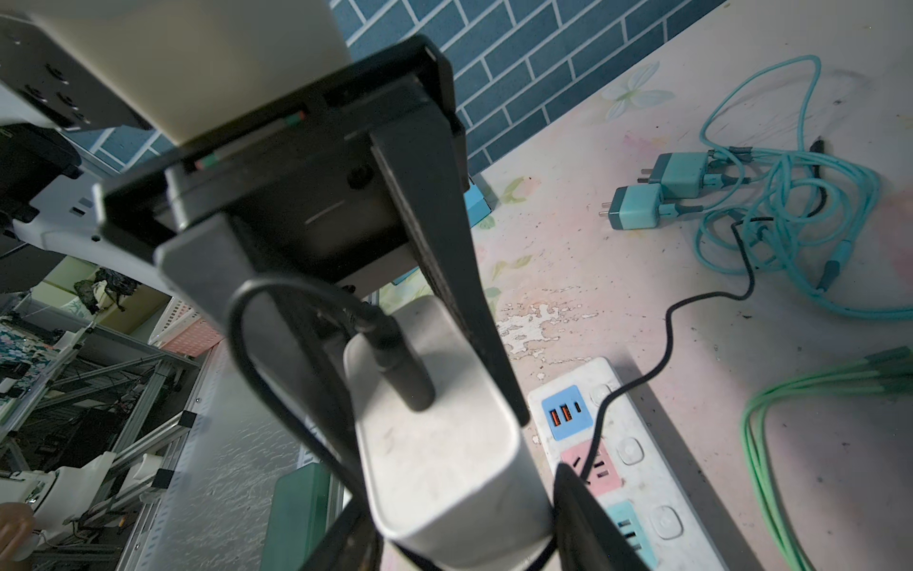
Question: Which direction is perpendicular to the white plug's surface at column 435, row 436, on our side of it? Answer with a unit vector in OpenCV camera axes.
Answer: [-0.33, -0.68, -0.65]

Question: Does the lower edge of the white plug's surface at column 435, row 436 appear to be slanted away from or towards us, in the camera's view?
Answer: Towards us.

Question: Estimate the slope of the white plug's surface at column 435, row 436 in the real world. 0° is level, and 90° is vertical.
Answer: 14 deg.

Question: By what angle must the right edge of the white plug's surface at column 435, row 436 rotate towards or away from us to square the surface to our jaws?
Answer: Turn it away from us by 19 deg.

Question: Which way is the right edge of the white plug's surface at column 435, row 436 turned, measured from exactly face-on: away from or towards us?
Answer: Towards us.

